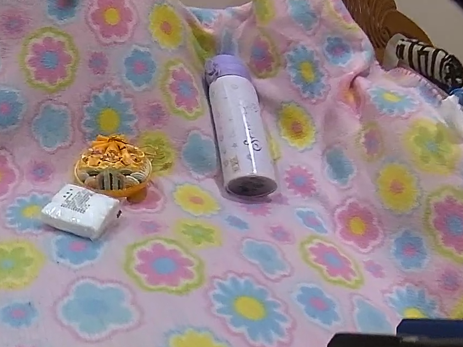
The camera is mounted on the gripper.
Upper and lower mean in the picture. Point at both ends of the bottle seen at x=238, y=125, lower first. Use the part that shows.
x=250, y=197 and x=221, y=54
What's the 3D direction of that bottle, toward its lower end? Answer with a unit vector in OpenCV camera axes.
x=0.08, y=0.89, z=-0.44
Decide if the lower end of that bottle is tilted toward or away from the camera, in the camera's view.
Toward
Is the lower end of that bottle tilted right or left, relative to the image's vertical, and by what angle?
Right by 11 deg
